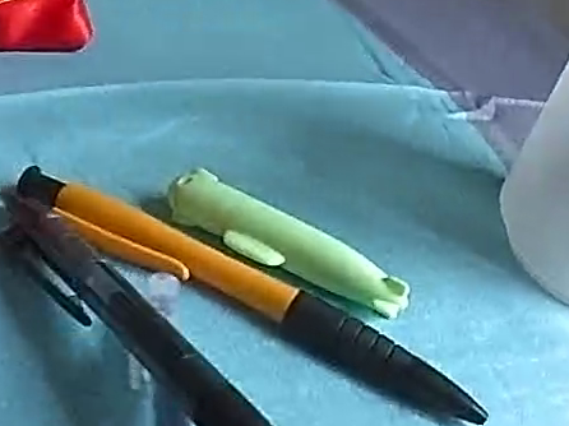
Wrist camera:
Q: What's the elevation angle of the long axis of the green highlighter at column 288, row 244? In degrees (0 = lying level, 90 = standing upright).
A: 0°
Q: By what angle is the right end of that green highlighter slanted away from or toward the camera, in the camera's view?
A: toward by 10°
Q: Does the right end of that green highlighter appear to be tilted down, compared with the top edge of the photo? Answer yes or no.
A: yes
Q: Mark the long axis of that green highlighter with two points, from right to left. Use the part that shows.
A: column 407, row 306 and column 167, row 188
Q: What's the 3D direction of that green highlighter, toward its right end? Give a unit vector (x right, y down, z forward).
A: (0.88, 0.43, -0.19)
